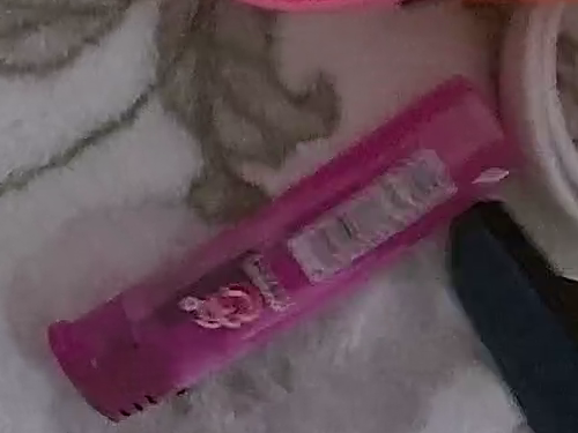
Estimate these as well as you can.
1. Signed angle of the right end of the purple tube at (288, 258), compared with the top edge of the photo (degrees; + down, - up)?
-34
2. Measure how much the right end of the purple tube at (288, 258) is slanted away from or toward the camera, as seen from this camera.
5 degrees toward.
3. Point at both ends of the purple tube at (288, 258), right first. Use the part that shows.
(492, 108) and (72, 388)
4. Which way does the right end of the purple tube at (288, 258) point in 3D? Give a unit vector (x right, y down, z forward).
x=0.82, y=-0.56, z=-0.05
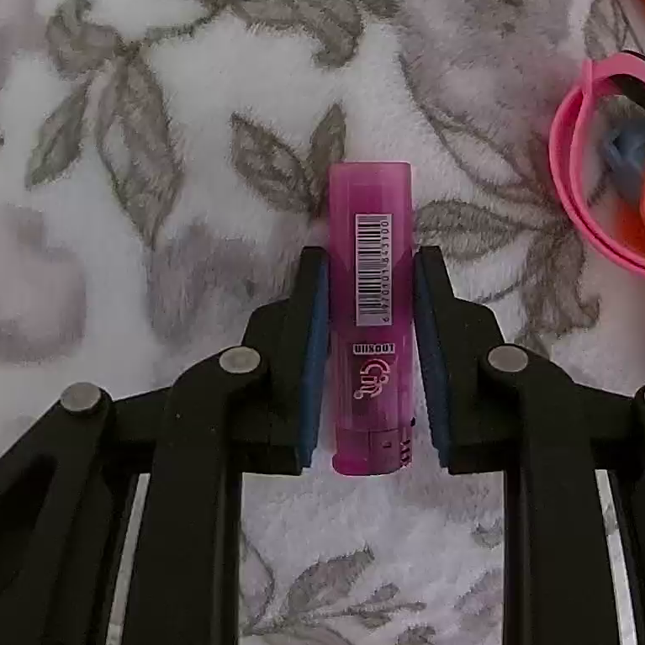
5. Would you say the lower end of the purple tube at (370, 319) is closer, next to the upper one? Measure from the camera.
No.
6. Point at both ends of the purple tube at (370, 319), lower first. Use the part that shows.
(373, 475) and (366, 162)
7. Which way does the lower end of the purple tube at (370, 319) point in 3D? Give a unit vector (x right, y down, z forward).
x=0.03, y=0.97, z=0.26
